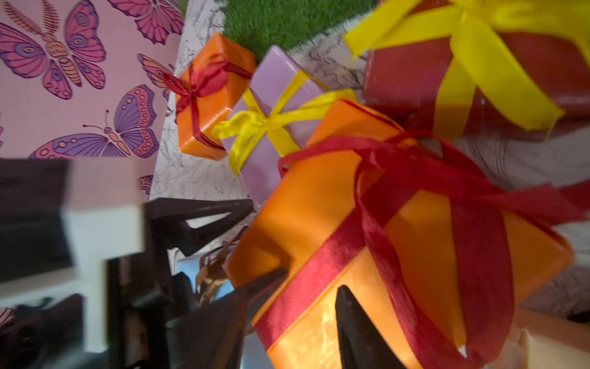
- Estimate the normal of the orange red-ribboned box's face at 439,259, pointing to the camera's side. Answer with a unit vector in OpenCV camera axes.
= (-0.51, -0.11, -0.85)
